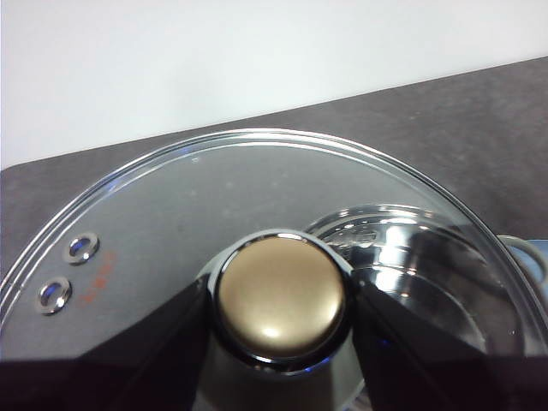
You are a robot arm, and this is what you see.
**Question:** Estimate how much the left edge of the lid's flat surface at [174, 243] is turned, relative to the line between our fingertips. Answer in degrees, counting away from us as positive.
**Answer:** 0

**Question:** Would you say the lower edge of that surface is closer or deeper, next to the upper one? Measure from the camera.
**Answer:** Closer

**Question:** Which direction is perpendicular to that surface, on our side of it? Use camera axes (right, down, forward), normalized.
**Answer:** x=-0.03, y=-0.56, z=-0.83

